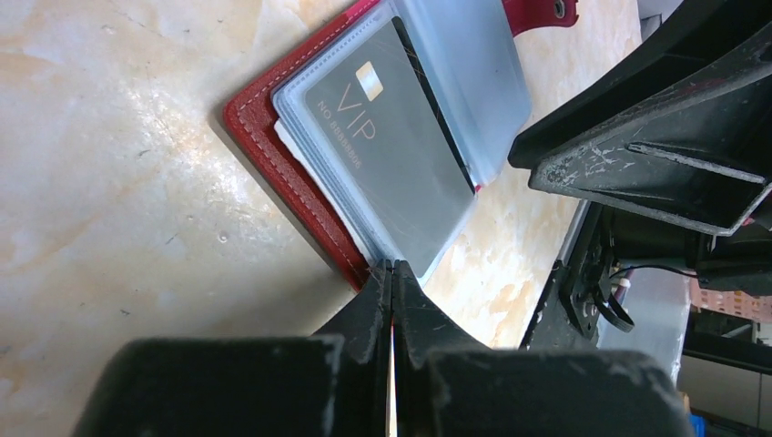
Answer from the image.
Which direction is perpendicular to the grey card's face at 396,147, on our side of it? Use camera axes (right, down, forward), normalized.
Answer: x=0.71, y=0.06, z=-0.70
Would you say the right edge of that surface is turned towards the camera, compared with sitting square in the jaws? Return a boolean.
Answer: False
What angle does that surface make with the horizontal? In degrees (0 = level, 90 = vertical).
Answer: 2°
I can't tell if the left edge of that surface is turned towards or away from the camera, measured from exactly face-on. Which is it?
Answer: Towards
